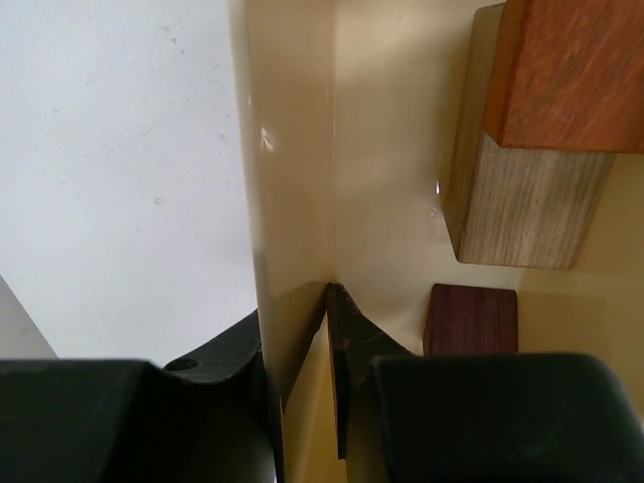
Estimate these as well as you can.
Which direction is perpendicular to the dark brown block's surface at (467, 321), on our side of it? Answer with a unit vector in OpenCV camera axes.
(-0.18, -0.57, -0.80)
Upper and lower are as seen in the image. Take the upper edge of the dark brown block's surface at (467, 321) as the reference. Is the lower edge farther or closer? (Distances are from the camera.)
Closer.
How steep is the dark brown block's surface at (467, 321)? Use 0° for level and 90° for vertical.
62 degrees.
